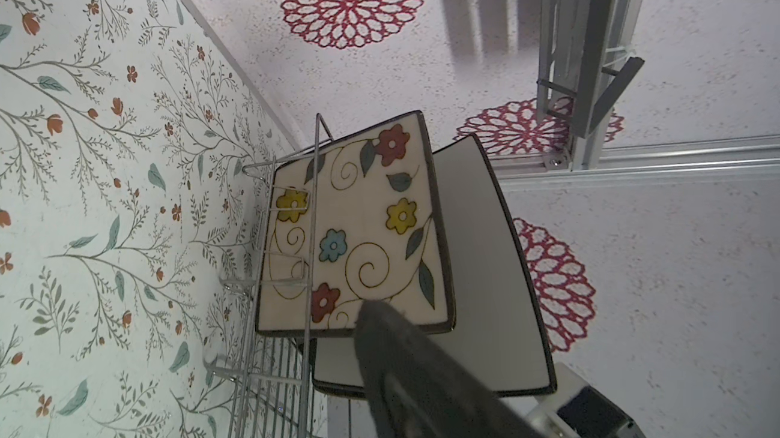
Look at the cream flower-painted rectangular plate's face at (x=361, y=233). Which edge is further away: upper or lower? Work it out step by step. Normal (right, down, forward): x=-0.48, y=-0.42, z=-0.77
Result: Upper.
